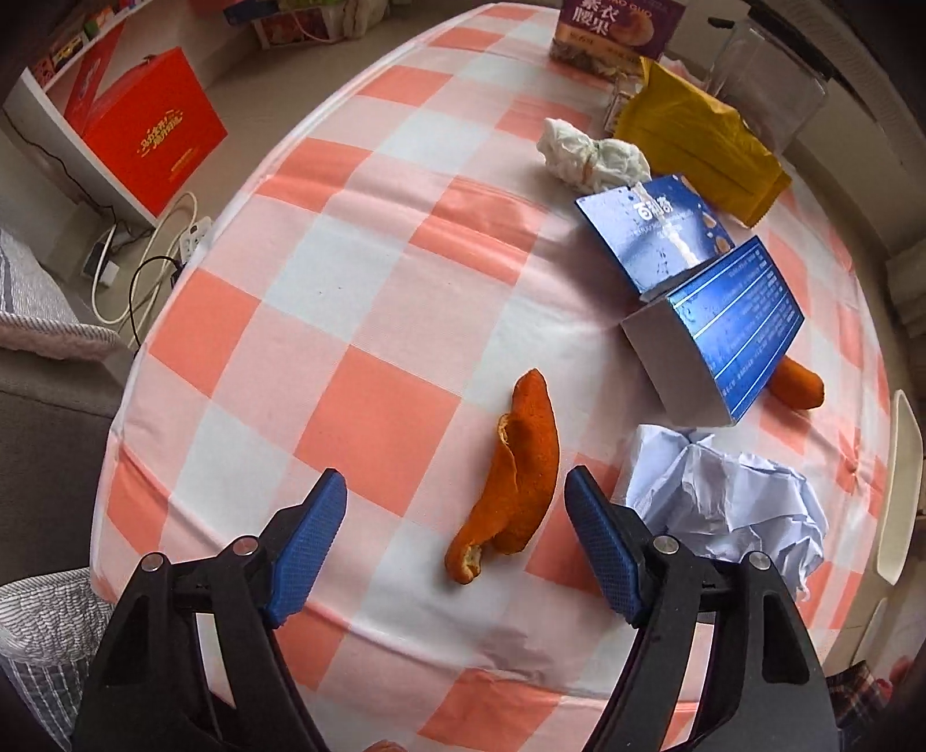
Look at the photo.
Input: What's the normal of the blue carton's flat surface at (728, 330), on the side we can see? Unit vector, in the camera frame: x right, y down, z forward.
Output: (0.07, -0.29, -0.95)
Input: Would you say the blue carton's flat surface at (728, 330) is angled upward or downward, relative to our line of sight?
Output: upward
